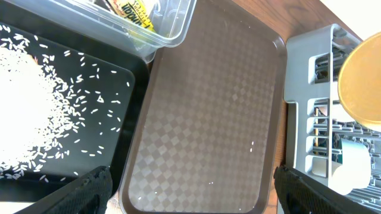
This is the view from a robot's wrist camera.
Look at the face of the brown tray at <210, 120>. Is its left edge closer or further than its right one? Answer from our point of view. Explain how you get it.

Normal (right, down, forward): (0.48, -0.06, -0.87)
Result: Closer.

